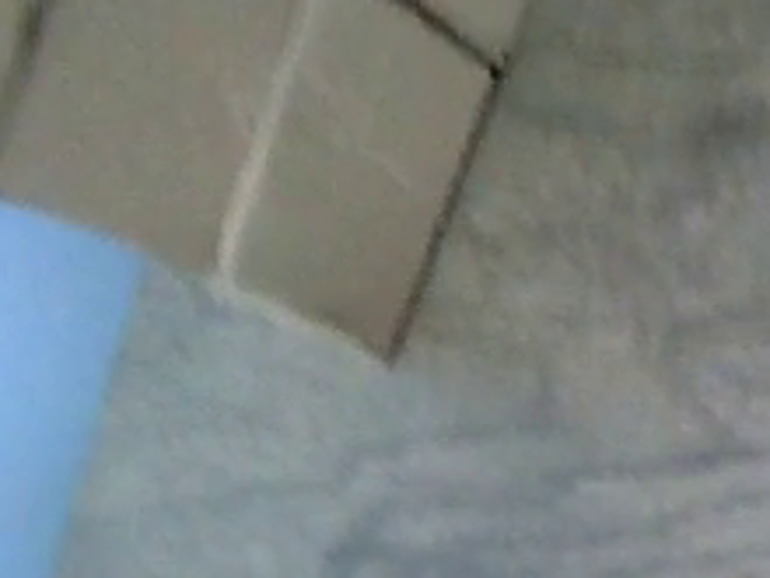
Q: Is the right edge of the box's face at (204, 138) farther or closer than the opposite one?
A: Farther.
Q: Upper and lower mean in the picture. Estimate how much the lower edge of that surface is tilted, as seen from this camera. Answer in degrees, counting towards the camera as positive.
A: -4
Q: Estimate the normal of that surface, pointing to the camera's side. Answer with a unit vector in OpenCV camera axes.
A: (0.33, 0.14, -0.93)
